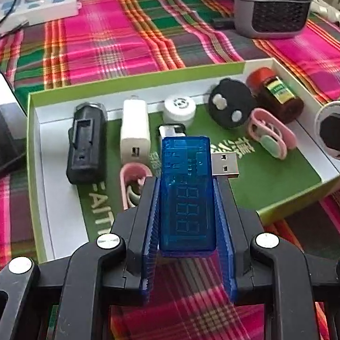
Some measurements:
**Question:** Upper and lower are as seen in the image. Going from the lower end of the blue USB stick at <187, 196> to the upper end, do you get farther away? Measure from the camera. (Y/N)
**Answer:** Y

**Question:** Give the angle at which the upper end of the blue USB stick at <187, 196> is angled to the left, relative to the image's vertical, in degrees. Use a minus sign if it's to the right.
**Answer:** 3

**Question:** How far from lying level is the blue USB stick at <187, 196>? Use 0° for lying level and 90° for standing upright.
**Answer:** 13°

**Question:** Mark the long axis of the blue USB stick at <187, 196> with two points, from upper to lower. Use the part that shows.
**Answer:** <183, 136> and <190, 256>

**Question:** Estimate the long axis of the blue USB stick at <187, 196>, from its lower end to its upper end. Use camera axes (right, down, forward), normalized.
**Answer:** (-0.02, -0.93, 0.38)

